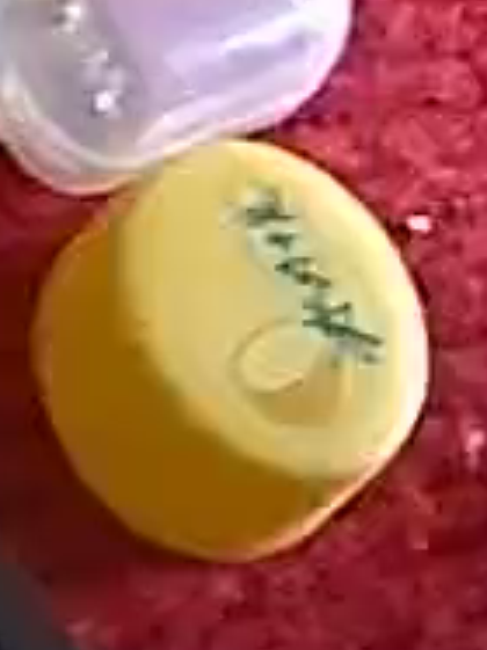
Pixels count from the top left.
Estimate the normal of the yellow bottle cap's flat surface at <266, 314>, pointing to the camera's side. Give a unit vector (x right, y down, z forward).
[0.54, -0.47, -0.70]

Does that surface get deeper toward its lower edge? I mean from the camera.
no

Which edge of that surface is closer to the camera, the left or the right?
left

